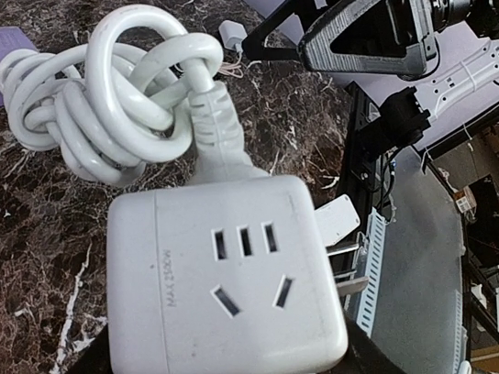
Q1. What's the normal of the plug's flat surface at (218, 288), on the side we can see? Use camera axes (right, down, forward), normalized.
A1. (0.07, -0.48, -0.87)

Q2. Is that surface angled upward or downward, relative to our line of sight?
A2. up

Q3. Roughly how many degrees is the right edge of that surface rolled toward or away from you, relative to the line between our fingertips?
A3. 3° away

